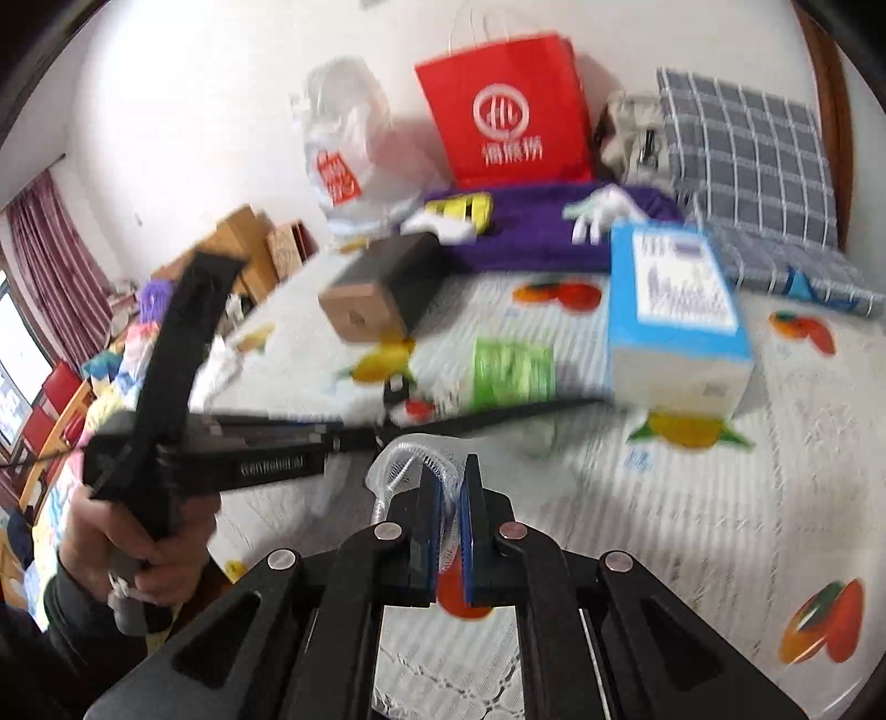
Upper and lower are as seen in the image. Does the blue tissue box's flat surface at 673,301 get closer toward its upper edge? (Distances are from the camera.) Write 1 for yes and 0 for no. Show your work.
Normal (right, down, forward): x=-0.31, y=-0.68, z=-0.66
Result: 0
